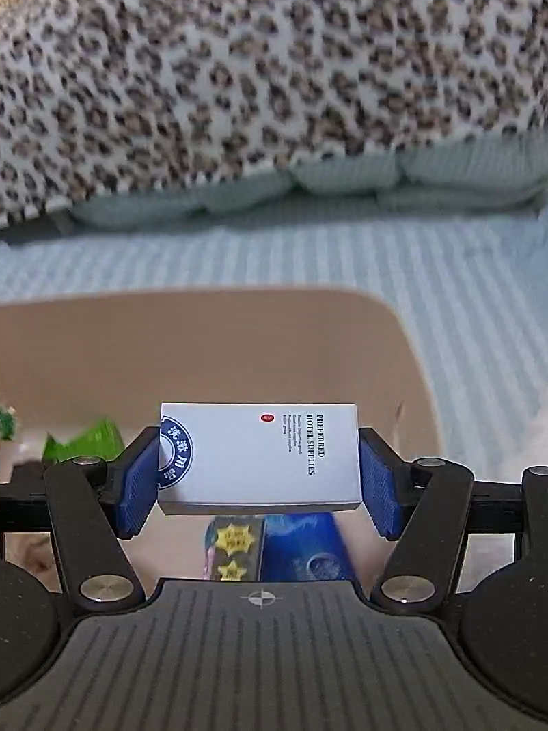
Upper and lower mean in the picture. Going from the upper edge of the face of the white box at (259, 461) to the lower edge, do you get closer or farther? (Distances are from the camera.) closer
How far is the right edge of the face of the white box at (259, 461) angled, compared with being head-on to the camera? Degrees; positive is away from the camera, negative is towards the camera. 0
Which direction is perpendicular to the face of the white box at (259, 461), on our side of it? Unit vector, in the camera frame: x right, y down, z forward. [0.02, -0.40, -0.91]
